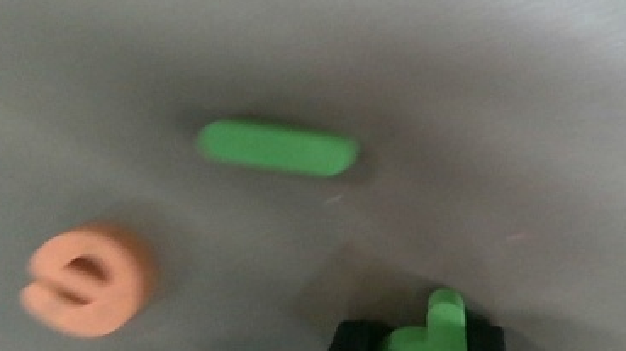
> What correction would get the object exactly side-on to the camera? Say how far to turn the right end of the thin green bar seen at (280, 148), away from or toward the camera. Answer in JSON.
{"turn": "away", "degrees": 16}
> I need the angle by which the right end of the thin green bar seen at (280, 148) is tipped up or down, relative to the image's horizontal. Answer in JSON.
{"direction": "down", "degrees": 8}
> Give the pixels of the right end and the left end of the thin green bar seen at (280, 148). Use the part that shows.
(358, 159) and (197, 136)
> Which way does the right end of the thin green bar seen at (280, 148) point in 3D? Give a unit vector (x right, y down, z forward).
[0.96, 0.15, -0.23]
